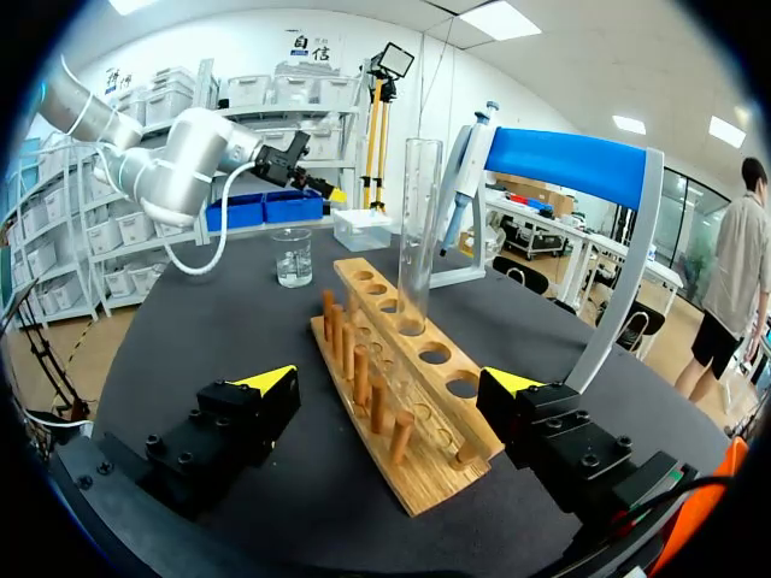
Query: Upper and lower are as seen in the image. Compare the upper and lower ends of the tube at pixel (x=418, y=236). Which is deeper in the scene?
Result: Lower
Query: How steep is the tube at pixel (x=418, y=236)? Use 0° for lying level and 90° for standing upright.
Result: 87°
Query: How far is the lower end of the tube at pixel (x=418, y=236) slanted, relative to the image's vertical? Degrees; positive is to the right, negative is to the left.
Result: -5
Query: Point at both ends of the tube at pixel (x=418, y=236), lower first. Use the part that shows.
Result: (x=409, y=334) and (x=425, y=139)
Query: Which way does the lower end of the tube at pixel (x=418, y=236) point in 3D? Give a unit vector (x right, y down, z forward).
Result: x=-0.03, y=0.86, z=0.51
